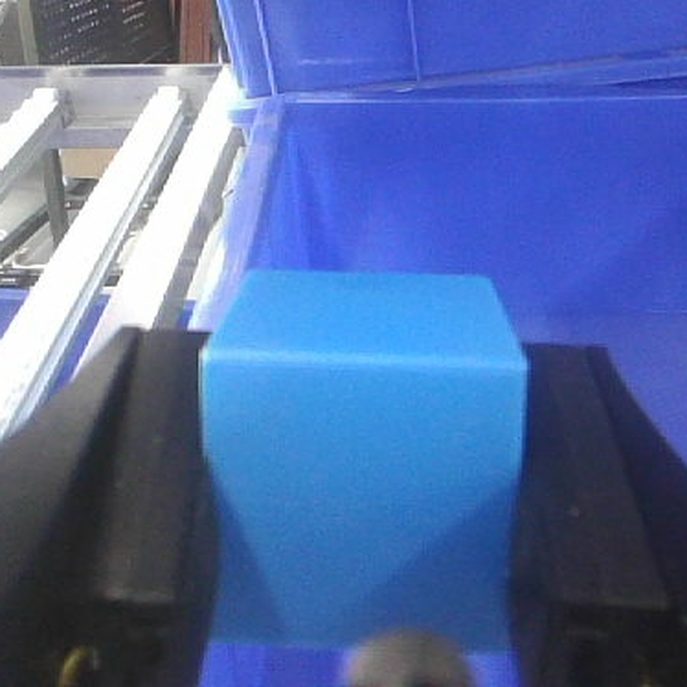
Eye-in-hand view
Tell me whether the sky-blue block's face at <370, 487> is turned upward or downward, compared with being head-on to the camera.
down
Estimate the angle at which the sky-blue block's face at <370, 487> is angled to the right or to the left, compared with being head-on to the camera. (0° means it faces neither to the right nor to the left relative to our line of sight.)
1 degree left
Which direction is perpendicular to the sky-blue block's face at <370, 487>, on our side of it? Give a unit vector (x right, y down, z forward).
(-0.04, 0.37, -0.93)
